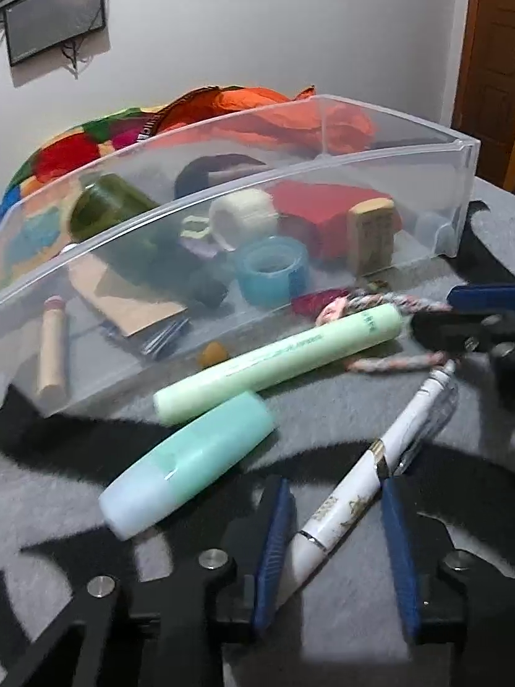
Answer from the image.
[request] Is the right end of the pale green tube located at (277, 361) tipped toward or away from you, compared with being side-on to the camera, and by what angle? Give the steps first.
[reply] Ends: right (401, 315); left (155, 410)
Axis, left to right (right, down, forward): [0.93, -0.36, 0.00]
Result: 2 degrees away from me
